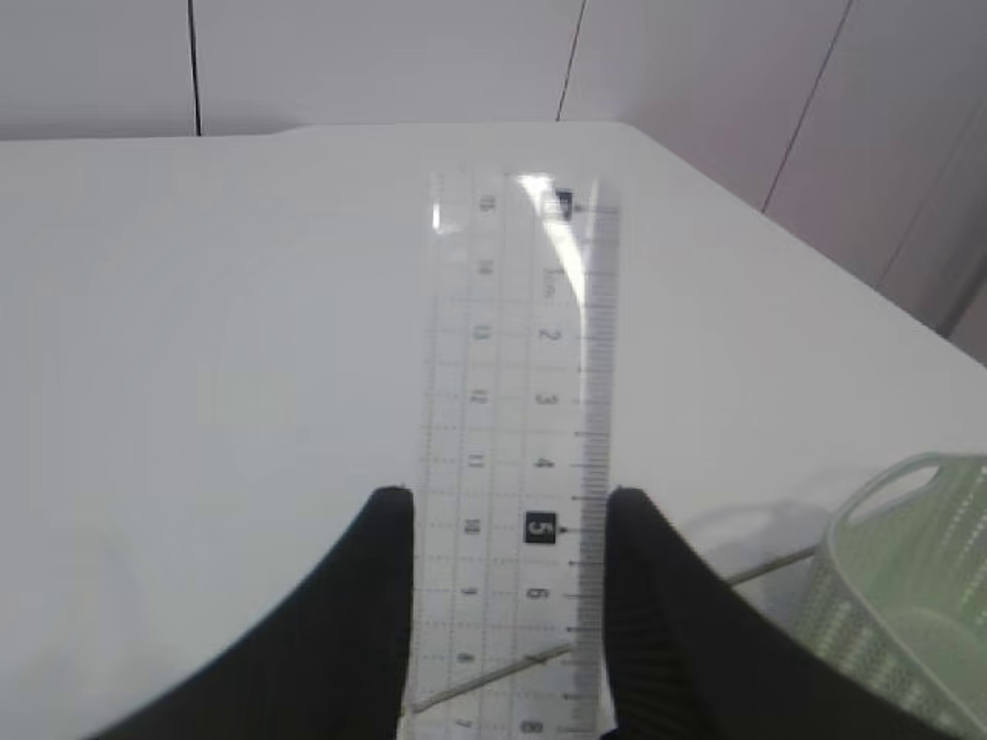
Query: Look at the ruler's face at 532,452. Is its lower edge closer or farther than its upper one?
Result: Farther
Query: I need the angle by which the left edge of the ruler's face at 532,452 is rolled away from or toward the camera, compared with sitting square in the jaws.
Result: 0 degrees
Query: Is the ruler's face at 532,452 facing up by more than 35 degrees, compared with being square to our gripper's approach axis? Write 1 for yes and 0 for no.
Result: 0
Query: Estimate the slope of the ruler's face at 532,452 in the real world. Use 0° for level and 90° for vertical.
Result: 57 degrees
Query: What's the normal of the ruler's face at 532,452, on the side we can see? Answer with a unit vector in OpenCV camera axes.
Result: [-0.01, 0.07, -1.00]
